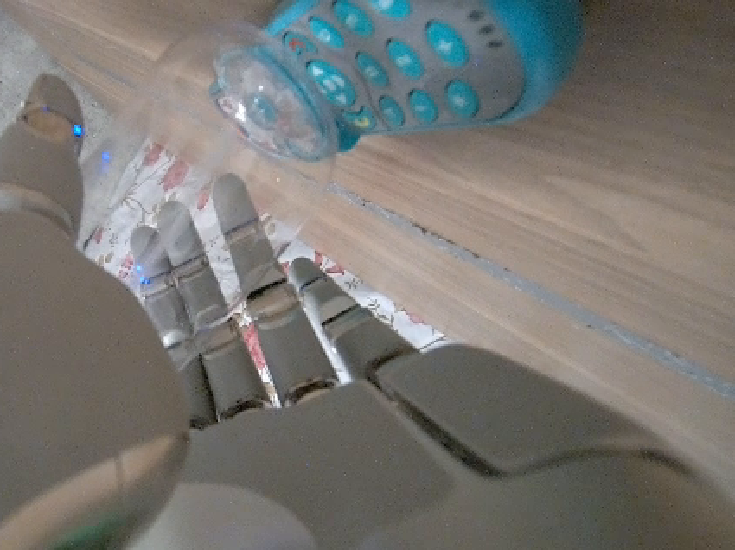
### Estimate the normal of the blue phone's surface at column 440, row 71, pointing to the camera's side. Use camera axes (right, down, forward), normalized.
[-0.60, 0.79, -0.16]

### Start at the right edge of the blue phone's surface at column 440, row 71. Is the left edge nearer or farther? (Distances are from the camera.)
Farther

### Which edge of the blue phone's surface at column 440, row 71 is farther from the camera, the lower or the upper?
Lower

